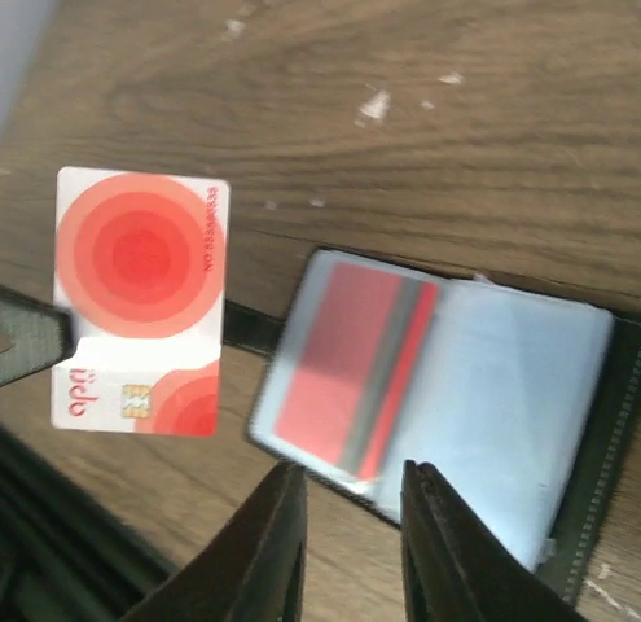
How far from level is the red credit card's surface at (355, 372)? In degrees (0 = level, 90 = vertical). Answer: 1°.
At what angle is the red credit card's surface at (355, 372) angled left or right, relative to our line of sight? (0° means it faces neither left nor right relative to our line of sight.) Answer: Left by 30°.
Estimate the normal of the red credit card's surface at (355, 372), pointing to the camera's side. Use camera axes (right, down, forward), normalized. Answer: [-0.55, -0.25, -0.79]
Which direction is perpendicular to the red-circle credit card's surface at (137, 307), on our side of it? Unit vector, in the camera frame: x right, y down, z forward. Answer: [0.06, 0.10, -0.99]
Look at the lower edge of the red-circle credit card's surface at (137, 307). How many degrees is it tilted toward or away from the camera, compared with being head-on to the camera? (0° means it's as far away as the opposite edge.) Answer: Away by 5°.
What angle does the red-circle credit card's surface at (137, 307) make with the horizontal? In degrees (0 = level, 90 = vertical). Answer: 44°.
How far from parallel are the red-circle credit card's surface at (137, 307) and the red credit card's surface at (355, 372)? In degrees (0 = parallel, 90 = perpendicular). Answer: 43°.
